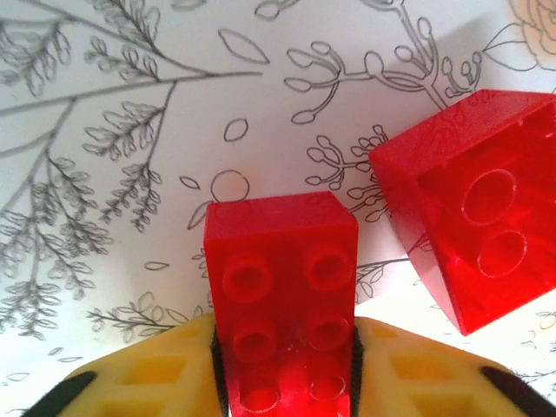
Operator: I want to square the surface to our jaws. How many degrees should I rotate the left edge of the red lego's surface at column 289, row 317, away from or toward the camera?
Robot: turn it 7° away from the camera
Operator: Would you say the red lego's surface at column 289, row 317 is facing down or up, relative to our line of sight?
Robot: down
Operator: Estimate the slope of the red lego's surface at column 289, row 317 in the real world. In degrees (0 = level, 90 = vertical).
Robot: 4°
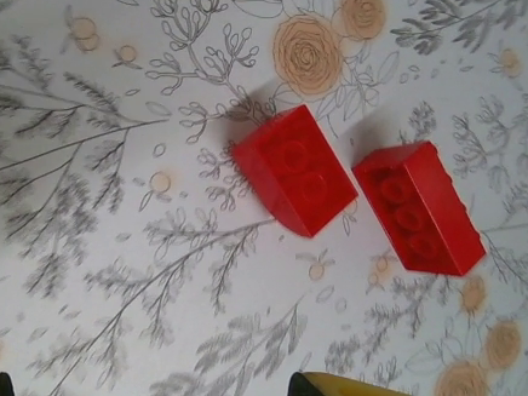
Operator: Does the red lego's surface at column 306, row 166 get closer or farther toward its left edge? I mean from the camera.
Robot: closer
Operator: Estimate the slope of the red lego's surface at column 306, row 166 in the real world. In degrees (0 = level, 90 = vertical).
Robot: 4°
